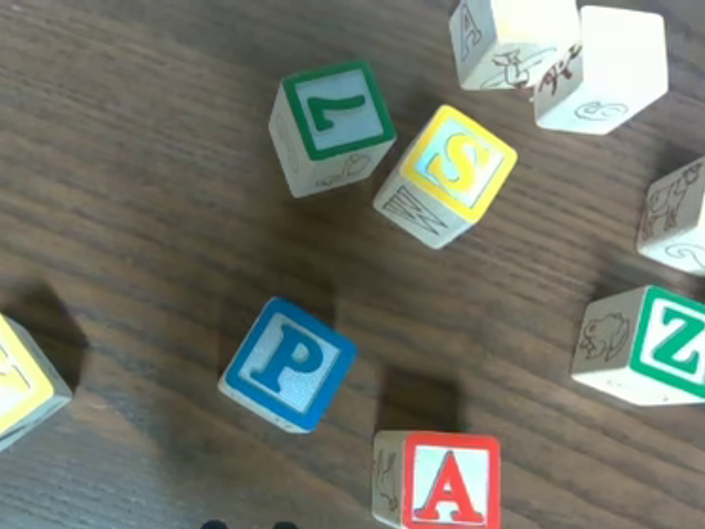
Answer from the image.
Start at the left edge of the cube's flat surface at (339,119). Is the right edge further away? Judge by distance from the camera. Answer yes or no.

yes

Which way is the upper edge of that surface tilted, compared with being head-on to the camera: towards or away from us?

away

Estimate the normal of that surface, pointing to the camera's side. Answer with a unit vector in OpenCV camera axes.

[0.22, -0.24, -0.94]

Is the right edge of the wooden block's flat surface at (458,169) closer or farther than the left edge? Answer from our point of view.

farther

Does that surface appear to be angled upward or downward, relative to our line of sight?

up

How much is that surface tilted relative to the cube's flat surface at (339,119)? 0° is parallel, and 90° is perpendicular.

1 degree

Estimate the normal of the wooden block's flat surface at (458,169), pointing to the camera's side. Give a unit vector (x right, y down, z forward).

[0.21, -0.22, -0.95]

